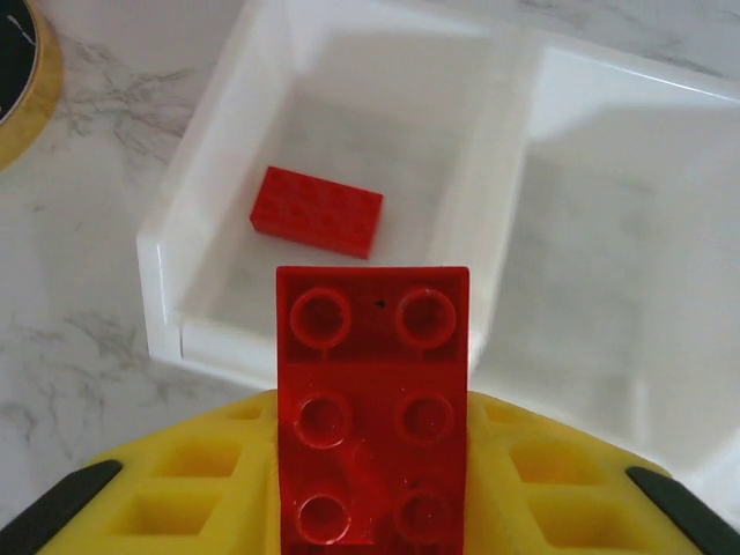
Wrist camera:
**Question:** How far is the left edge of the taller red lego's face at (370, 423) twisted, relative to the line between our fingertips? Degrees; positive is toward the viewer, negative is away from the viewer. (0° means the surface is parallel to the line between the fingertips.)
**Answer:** -1

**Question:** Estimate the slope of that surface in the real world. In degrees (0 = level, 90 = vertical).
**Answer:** 15°

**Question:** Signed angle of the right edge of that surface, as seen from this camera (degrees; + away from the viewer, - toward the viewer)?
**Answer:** -2

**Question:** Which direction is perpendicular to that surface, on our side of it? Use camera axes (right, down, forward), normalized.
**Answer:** (-0.03, -0.02, -1.00)

